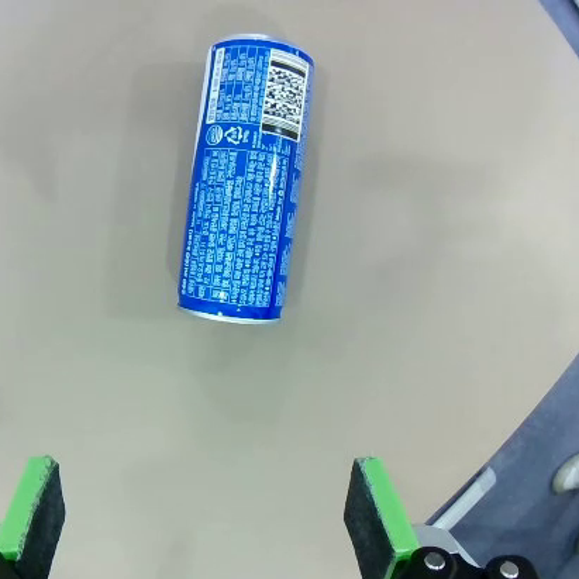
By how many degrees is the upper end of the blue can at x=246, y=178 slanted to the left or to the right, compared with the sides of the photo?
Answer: 6° right
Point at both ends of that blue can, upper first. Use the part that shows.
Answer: x=262, y=35 and x=229, y=321
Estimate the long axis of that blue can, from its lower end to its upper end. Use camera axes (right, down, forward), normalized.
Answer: x=0.13, y=-0.99, z=-0.09
